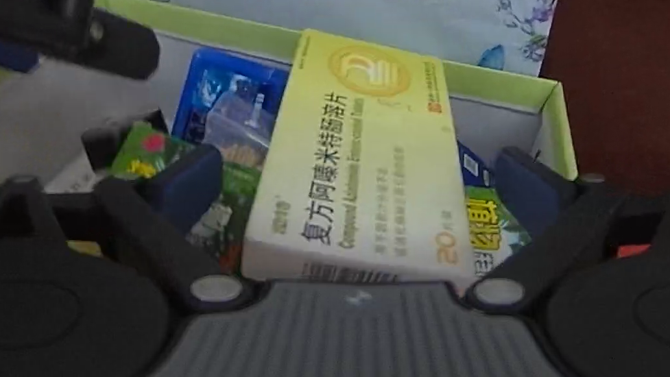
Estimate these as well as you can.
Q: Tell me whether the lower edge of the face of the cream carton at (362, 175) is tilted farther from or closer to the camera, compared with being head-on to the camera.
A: Closer
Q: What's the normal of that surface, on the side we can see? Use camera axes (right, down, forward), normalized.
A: x=0.09, y=-0.71, z=-0.70
